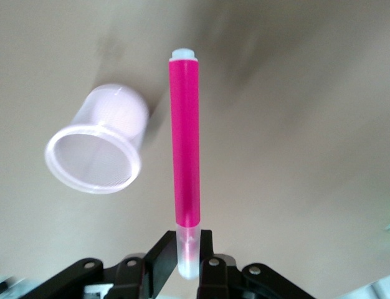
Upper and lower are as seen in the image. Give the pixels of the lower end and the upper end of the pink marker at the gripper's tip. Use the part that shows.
(188, 278) and (183, 48)
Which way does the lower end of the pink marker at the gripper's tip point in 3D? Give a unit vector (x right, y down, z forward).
x=0.01, y=0.96, z=0.27
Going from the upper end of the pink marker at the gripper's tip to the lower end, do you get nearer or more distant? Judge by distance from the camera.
more distant
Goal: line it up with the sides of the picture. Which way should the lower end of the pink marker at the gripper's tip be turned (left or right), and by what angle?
turn it 1° left
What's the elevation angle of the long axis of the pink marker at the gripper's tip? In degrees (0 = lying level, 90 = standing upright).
24°
